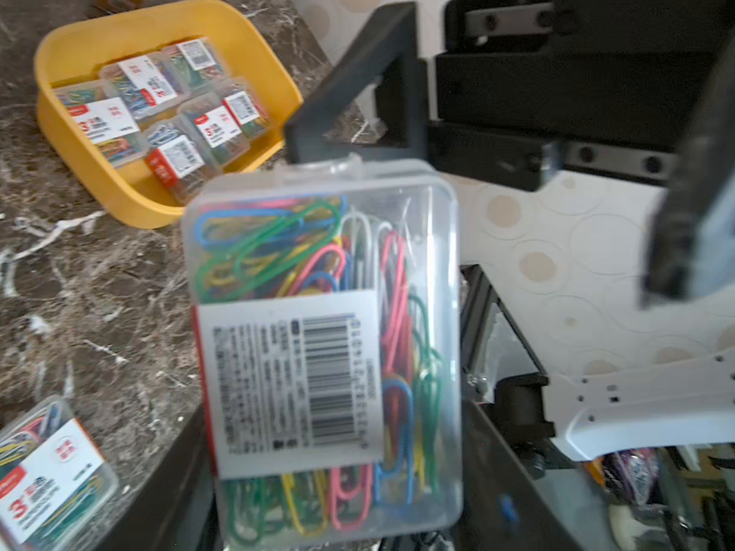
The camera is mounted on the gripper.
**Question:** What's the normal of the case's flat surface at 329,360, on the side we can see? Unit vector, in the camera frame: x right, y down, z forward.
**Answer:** x=0.12, y=0.28, z=-0.95

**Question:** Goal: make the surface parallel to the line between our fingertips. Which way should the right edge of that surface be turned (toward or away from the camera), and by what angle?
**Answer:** turn it 3° toward the camera

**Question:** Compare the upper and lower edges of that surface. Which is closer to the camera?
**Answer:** the upper edge

